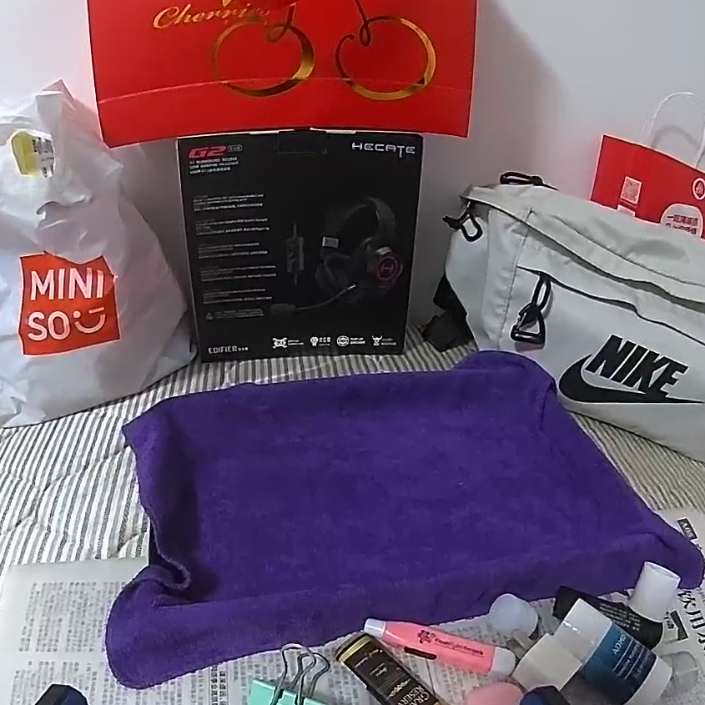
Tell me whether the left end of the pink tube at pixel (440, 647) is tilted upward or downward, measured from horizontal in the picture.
Up.
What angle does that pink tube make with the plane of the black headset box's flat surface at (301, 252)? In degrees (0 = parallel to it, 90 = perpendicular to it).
26°.
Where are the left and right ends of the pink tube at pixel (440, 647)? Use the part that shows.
(365, 624) and (514, 669)
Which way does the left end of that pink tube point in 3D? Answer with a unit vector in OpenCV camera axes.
x=-0.95, y=-0.19, z=0.23
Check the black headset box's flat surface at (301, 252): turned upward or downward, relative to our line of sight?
Down.
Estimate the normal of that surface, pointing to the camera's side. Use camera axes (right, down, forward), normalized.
x=0.16, y=0.48, z=-0.86
